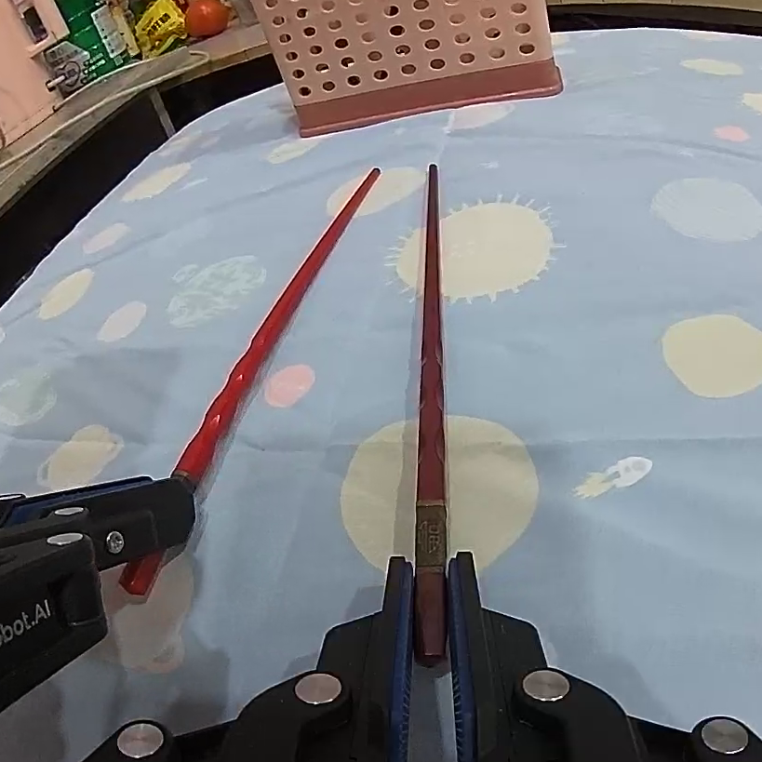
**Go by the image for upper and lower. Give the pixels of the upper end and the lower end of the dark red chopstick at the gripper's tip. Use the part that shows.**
(432, 165) and (431, 666)

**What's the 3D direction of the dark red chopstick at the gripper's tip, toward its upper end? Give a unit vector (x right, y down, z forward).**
x=0.06, y=-0.71, z=0.70

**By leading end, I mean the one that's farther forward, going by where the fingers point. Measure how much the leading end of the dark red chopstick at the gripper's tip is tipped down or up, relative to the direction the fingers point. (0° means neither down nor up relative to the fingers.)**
35 deg up.

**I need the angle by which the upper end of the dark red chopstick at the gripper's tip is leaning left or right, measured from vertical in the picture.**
0 deg.

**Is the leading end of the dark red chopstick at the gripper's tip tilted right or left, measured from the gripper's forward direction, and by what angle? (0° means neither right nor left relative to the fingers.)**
0 deg.

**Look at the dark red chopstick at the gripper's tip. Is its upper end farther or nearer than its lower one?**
Farther.

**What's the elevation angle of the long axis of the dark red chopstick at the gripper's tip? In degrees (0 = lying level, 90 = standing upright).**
1 deg.

